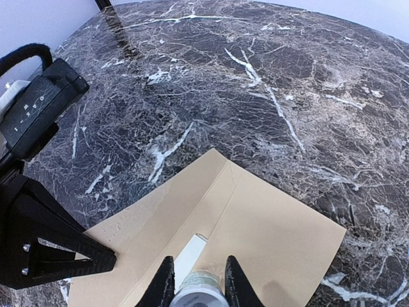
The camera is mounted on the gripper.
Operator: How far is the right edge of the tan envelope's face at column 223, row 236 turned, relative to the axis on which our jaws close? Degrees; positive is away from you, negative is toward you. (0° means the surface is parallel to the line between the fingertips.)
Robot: -10
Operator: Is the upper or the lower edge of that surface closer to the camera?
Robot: lower
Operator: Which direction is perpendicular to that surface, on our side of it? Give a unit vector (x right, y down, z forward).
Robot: (-0.17, -0.50, -0.85)
